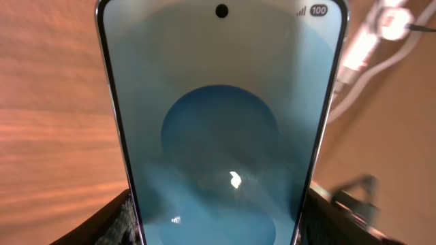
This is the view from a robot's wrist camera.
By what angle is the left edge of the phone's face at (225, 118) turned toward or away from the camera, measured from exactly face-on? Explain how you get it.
Normal (right, down, forward): x=0.01, y=0.37, z=-0.93
Result: 2 deg toward the camera.

